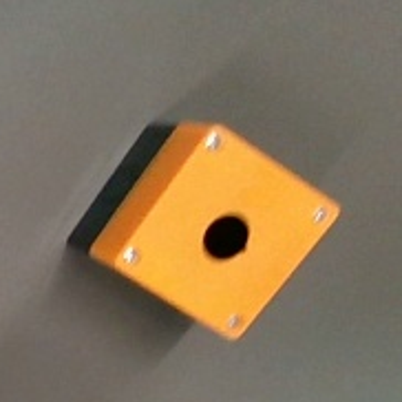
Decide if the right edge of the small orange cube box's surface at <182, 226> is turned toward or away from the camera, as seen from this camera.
Away from the camera

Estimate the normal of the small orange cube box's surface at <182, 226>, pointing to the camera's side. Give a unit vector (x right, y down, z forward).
(0.46, 0.13, -0.88)

